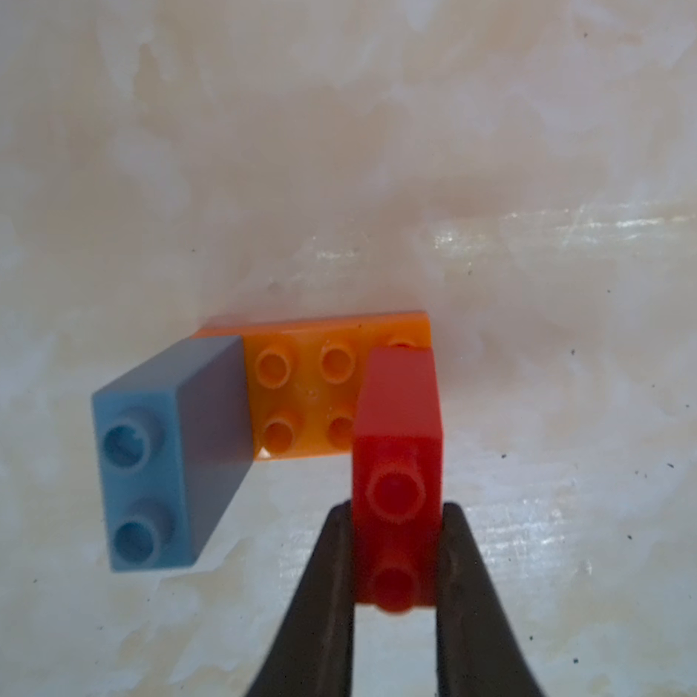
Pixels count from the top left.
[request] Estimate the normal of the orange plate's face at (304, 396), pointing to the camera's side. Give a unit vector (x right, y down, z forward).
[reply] (-0.09, 0.20, -0.98)
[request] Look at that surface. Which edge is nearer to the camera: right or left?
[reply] Right
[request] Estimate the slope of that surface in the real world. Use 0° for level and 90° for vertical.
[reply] 3 degrees
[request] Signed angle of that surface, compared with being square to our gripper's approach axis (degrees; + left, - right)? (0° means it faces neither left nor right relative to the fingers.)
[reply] 0
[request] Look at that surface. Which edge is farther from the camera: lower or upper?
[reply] Lower
